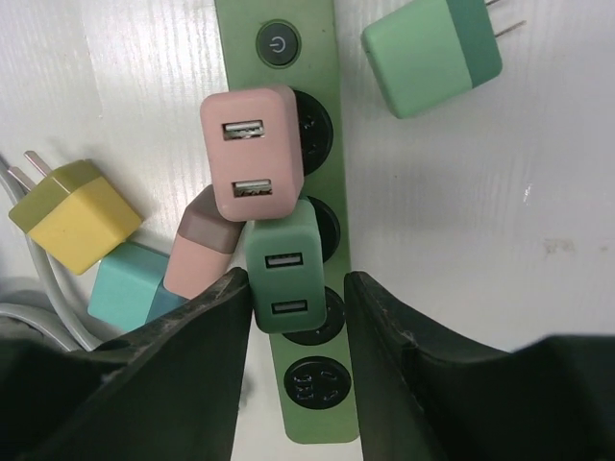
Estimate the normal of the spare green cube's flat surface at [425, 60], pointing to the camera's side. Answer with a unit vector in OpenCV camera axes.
(-0.09, 0.37, -0.92)

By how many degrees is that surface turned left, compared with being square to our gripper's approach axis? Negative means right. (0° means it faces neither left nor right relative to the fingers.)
6

